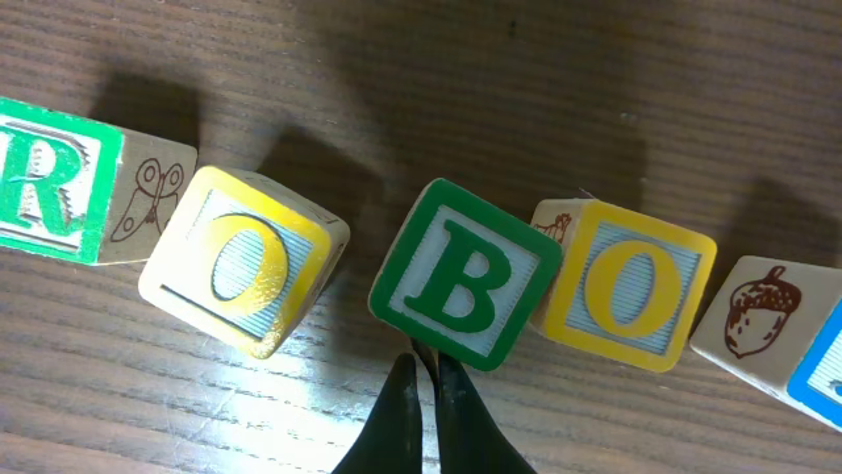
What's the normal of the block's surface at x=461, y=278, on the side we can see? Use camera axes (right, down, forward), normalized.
(0.14, 0.00, -0.99)
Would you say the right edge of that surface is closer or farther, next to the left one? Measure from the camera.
farther
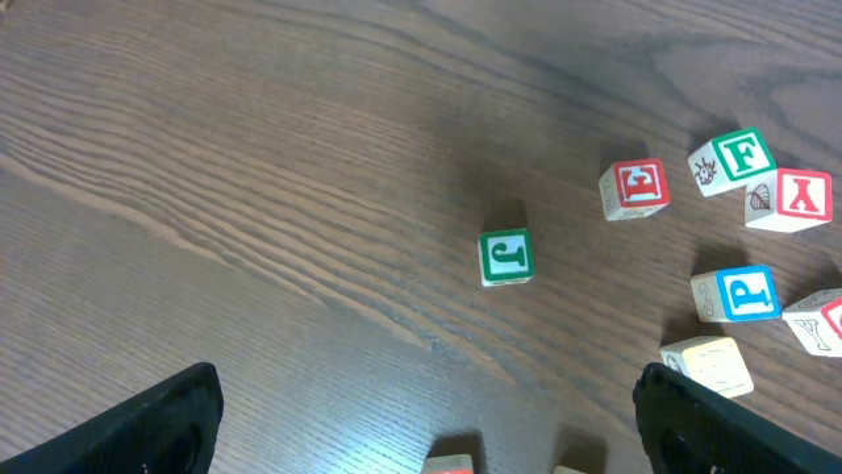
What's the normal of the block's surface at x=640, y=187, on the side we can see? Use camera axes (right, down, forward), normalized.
(-0.12, -0.20, -0.97)
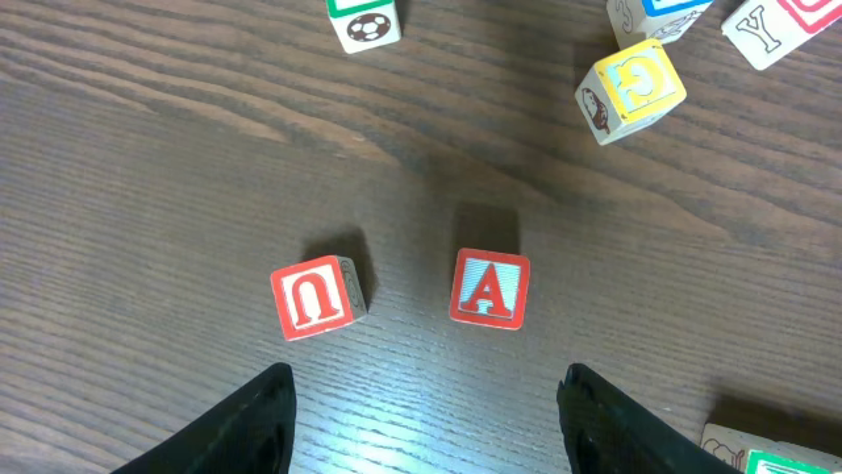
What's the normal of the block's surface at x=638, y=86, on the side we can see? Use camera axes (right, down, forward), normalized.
(-0.08, -0.08, -0.99)
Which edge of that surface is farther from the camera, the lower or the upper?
the upper edge
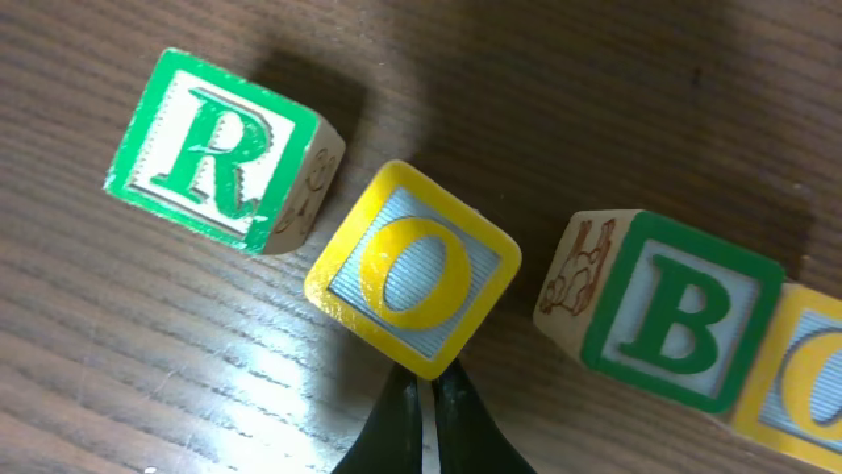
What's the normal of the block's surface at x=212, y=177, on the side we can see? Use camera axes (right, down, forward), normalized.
(0.01, 0.05, -1.00)
